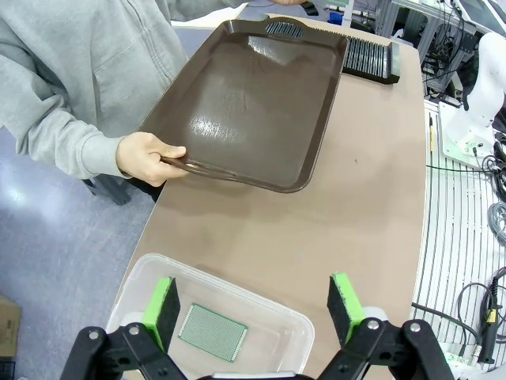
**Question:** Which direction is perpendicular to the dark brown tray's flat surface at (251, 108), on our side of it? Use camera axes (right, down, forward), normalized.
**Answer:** x=-0.14, y=-0.43, z=-0.89

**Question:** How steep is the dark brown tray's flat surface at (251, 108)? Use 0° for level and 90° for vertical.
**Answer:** 5°

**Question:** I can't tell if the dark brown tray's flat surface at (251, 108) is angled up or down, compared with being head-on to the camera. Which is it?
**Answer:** Up

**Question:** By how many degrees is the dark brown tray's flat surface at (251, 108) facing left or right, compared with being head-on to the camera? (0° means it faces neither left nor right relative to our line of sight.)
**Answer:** Left by 11°

